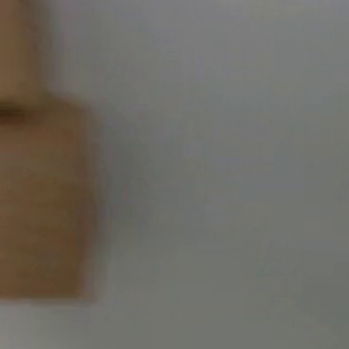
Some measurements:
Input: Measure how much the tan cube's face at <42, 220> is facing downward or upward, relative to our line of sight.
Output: downward by 27°
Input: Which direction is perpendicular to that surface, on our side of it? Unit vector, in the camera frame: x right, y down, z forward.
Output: [-0.05, 0.39, -0.92]
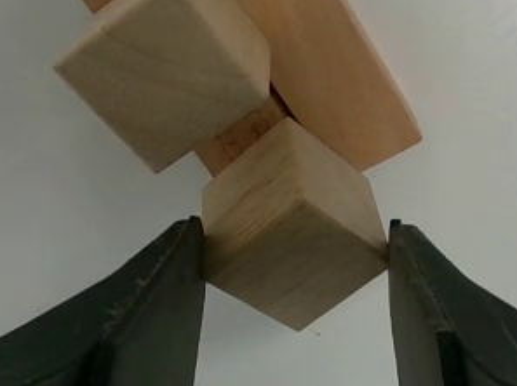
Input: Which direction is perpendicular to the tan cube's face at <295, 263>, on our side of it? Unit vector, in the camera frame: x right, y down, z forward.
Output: [0.04, 0.61, -0.79]
